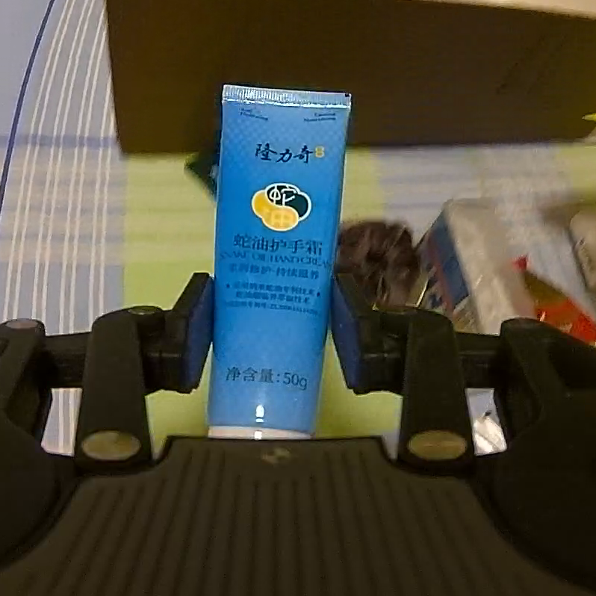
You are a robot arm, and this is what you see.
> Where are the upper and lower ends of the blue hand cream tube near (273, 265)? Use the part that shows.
(290, 88) and (255, 440)
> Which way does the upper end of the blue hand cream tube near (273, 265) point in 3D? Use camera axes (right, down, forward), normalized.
x=0.10, y=-0.96, z=-0.28
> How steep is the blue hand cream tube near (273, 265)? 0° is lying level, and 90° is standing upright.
38°
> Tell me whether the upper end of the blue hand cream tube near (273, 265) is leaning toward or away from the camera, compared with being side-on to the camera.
toward
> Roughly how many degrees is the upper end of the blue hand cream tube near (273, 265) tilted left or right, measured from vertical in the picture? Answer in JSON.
{"direction": "right", "degrees": 6}
